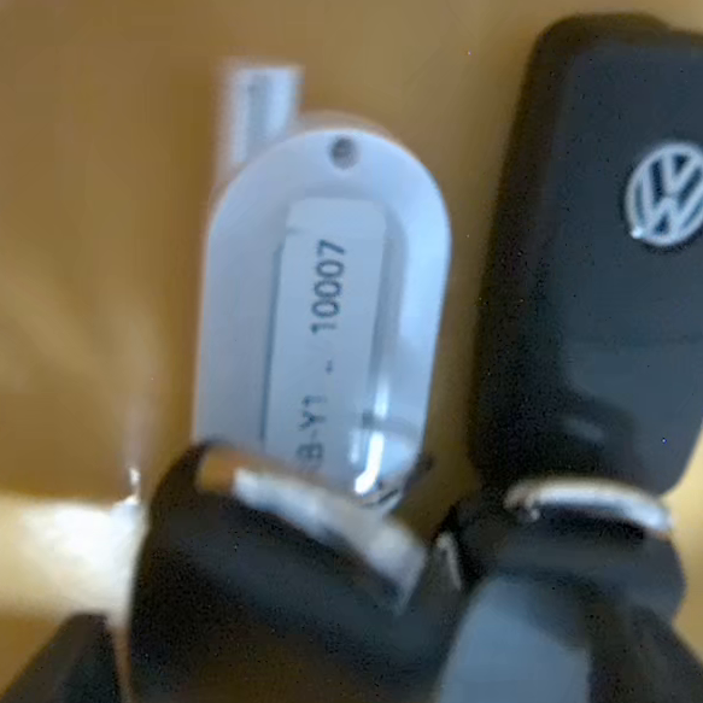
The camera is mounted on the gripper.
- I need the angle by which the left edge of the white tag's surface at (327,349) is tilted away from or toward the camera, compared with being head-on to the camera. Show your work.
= Normal (right, down, forward): [0.23, 0.43, -0.87]
Result: 13 degrees toward
